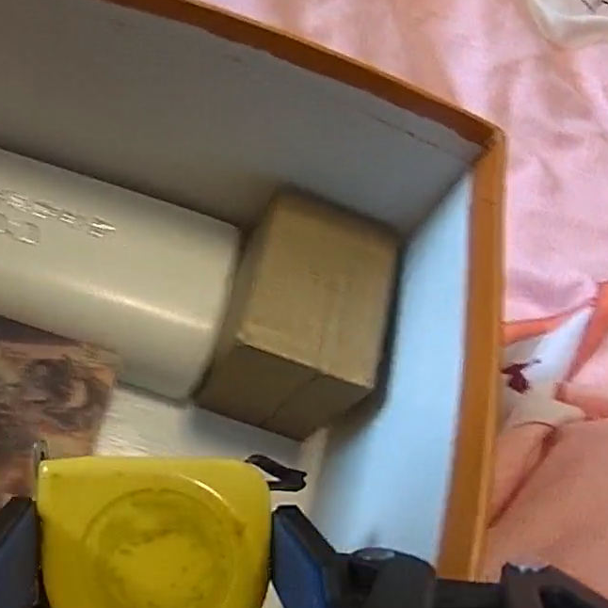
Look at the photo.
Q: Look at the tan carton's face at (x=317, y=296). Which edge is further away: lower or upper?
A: upper
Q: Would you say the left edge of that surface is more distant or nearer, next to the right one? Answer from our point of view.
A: nearer
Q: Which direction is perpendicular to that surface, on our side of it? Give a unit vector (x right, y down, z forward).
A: x=0.30, y=-0.44, z=-0.85
